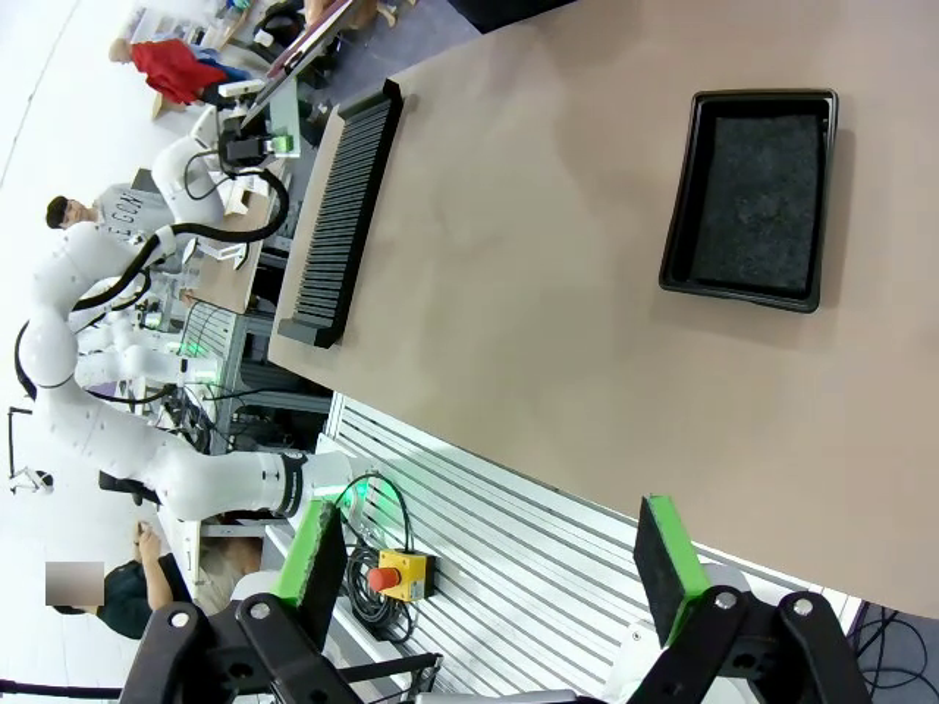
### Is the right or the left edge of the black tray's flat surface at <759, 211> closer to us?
The right edge.

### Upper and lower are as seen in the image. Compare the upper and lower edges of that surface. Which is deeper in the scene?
The upper edge.

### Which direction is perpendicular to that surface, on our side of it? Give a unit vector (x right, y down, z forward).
x=-0.72, y=-0.16, z=-0.68

